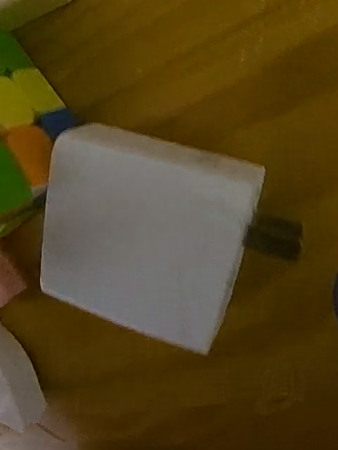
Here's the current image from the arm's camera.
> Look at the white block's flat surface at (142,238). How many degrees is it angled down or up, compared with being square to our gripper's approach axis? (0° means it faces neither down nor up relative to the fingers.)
up by 7°
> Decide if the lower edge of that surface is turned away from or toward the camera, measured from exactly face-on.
away
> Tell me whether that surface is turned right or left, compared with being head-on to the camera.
left
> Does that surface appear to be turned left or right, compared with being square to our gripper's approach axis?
left
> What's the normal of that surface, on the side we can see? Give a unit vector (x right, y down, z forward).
x=-0.26, y=0.30, z=-0.92
